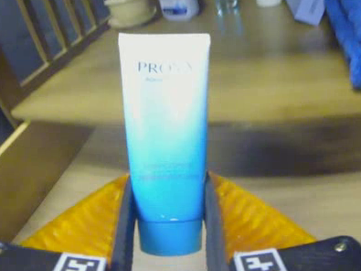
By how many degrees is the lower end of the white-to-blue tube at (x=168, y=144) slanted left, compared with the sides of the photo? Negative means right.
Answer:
-1
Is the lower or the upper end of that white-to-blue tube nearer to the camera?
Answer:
upper
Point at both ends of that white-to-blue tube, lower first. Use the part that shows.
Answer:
(x=169, y=255) and (x=167, y=32)
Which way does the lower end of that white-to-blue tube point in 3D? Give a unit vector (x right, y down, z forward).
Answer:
x=0.00, y=0.96, z=0.28
